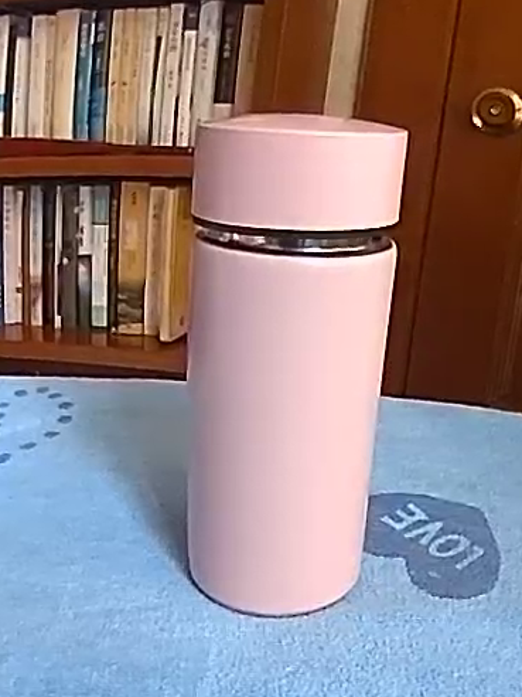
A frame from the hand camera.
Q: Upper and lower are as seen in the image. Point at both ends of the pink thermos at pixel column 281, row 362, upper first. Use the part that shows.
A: column 302, row 111 and column 268, row 617
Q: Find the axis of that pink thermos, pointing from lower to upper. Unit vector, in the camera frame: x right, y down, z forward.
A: [0.04, -0.95, -0.30]
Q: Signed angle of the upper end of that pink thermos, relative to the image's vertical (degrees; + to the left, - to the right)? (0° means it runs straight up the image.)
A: -4
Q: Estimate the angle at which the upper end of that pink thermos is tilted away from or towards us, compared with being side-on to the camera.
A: Towards us by 20 degrees
